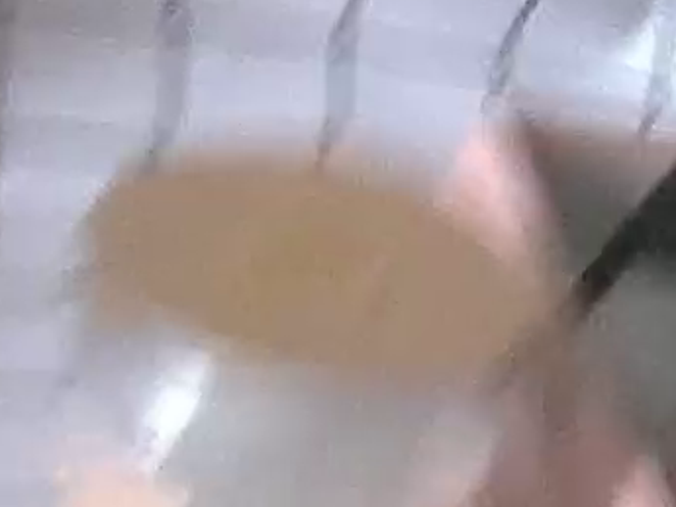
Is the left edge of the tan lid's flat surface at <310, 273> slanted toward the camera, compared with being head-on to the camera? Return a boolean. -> True
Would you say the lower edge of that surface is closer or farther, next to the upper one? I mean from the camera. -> Closer
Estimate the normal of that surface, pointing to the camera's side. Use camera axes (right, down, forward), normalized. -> x=0.18, y=-0.81, z=-0.56
